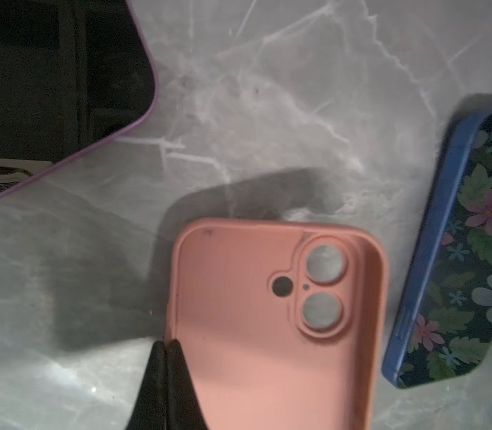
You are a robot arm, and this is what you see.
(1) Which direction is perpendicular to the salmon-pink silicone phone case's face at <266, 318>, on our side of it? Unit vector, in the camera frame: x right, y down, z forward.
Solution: [0.42, 0.18, -0.89]
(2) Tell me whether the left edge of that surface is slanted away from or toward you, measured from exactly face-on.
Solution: toward
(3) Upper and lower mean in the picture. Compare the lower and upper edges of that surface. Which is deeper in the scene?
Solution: lower
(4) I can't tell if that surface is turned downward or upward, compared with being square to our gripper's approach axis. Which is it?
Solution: up
